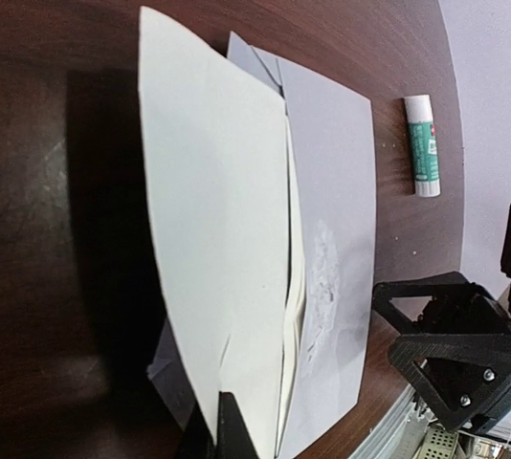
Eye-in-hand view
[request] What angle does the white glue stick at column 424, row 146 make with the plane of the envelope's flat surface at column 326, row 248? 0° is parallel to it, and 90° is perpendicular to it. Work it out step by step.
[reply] Ends: upper column 416, row 95; lower column 428, row 197
Axis, lower to upper (right, down, forward): x=-0.18, y=-0.95, z=-0.27
Other normal: x=0.73, y=0.06, z=-0.68
Result: 0 deg
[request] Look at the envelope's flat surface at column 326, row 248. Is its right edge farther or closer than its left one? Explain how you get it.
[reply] Normal (right, down, forward): x=0.73, y=0.06, z=-0.68
Result: farther
